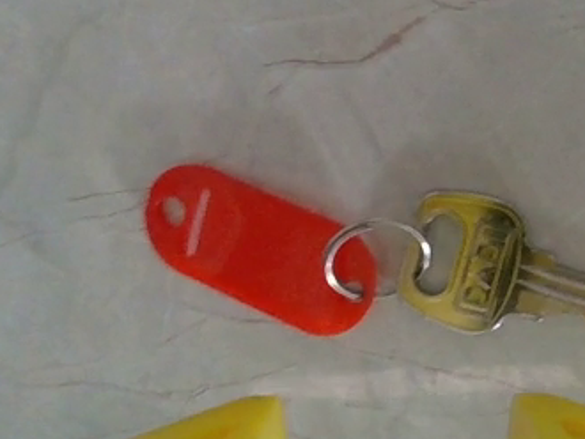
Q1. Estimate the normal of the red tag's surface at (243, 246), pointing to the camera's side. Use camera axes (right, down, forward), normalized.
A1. (-0.40, 0.18, -0.90)

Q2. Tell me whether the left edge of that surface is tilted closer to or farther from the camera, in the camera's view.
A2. farther from the camera

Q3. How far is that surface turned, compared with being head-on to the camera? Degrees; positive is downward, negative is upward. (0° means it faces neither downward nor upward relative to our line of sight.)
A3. 14

